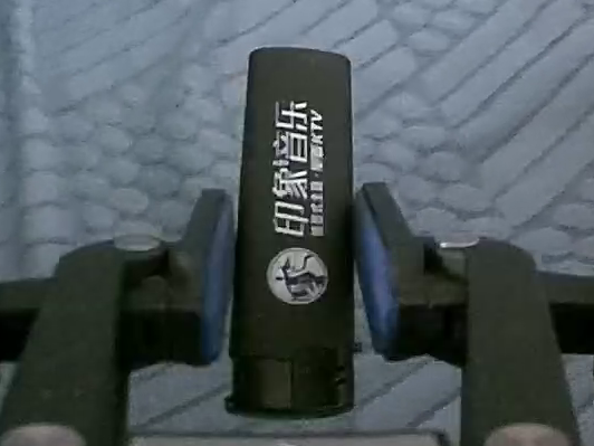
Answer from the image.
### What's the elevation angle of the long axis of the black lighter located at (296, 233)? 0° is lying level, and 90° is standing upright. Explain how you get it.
Ends: lower (294, 418); upper (298, 47)
Axis, upper to lower (right, down, forward): [-0.01, 0.86, -0.51]
Up: [-0.09, -0.43, -0.90]
Result: 5 deg

